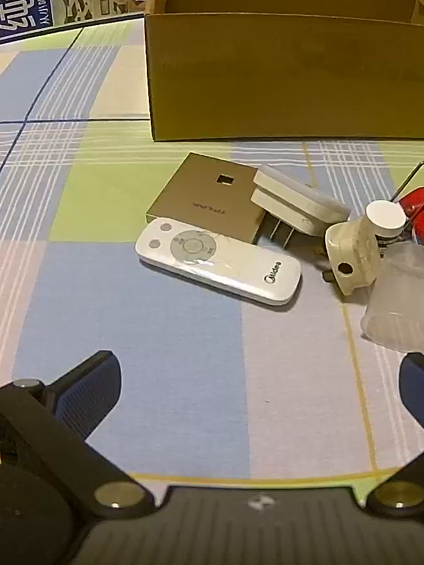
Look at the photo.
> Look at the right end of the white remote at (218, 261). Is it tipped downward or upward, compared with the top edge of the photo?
downward
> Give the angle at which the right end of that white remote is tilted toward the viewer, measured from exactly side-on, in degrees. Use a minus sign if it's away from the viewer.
15
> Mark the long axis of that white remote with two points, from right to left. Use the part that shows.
(297, 288) and (139, 234)
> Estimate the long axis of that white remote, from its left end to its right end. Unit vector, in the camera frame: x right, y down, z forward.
(0.92, 0.32, -0.24)
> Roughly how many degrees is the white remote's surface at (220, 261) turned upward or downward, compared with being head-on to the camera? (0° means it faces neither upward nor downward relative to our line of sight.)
38 degrees upward
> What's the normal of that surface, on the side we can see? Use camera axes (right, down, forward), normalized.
(-0.01, -0.58, -0.81)
